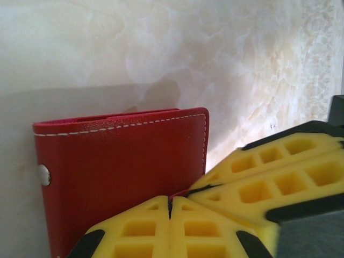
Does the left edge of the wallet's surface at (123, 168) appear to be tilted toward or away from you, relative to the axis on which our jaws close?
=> Toward
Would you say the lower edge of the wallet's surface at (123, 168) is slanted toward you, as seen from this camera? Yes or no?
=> No
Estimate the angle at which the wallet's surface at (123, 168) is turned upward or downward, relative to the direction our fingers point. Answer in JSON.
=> {"direction": "up", "degrees": 12}
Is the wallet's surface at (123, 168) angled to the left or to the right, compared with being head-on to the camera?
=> Right
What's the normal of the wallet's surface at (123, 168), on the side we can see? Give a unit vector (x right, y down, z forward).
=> (0.67, 0.18, -0.72)
